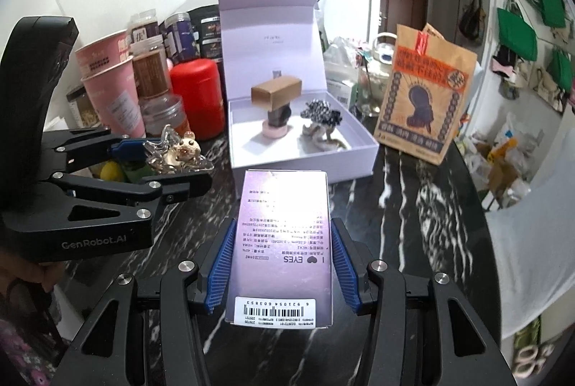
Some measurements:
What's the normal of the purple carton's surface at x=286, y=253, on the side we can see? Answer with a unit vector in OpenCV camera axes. x=0.00, y=-0.50, z=-0.86
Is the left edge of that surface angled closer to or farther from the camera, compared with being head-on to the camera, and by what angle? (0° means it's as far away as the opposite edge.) 0 degrees.
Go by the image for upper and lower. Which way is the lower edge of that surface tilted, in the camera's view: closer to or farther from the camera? Closer to the camera.
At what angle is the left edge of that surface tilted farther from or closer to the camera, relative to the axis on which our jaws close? 1 degree farther from the camera.
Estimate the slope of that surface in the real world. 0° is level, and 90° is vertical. 12 degrees.
